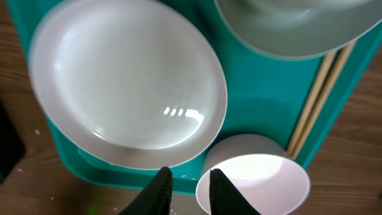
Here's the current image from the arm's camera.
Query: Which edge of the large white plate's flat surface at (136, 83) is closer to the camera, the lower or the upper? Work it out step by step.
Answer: Normal (right, down, forward): (-0.04, 0.55, -0.83)
Result: Upper
